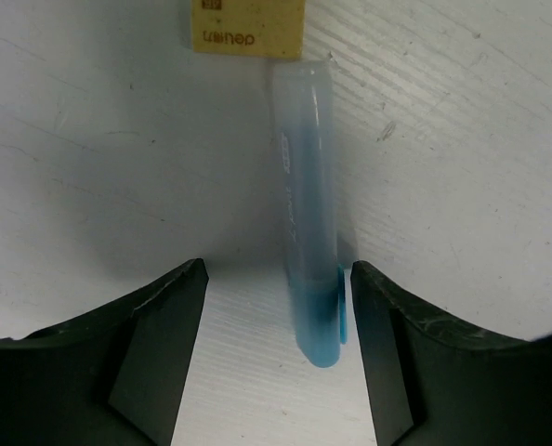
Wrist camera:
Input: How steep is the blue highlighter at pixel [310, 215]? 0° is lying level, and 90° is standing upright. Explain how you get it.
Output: Ends: upper [298, 61]; lower [321, 366]
Axis, lower to upper (right, down, forward): x=-0.10, y=-0.95, z=-0.30
Up: x=0.02, y=0.42, z=-0.91
Result: 7°
